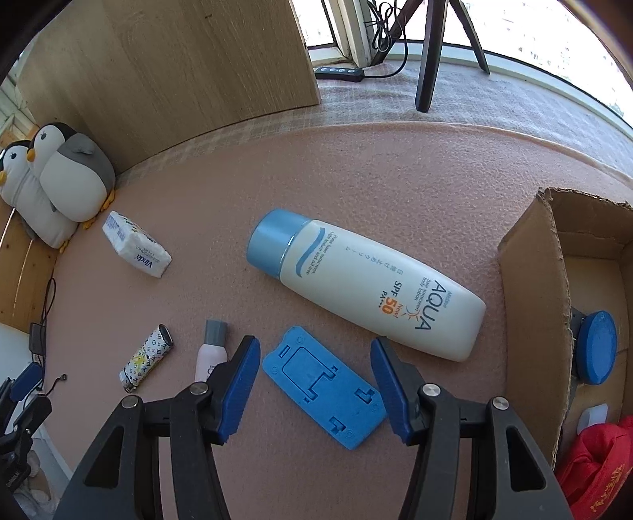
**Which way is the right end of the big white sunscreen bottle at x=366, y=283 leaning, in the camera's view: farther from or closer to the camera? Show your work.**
Ends: right x=477, y=337; left x=253, y=231
Axis, left to right (right, down, forward): (0.86, 0.39, -0.34)
Result: closer

